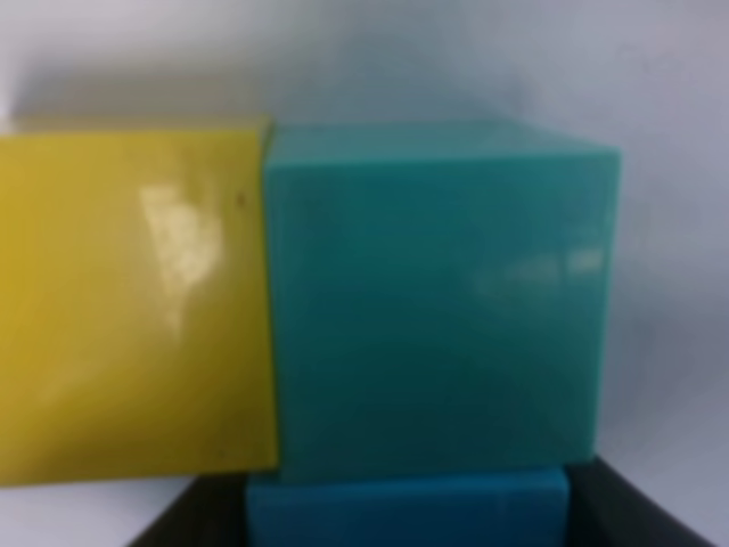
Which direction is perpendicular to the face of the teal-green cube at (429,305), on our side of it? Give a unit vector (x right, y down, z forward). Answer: [0.07, 0.31, -0.95]
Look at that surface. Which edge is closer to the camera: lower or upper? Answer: The upper edge.
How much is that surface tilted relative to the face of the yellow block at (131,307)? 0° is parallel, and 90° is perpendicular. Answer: 2 degrees.
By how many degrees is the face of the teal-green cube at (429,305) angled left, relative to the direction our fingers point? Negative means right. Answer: -2
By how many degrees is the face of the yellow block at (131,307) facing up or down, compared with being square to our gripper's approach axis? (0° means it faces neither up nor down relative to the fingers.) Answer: 6 degrees up.
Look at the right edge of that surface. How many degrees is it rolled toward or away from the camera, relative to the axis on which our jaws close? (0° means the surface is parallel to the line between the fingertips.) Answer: 2 degrees away from the camera.
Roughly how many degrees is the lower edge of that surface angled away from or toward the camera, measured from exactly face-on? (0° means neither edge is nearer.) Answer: 20 degrees away from the camera.
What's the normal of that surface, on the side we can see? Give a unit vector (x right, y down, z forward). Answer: [0.07, 0.29, -0.96]
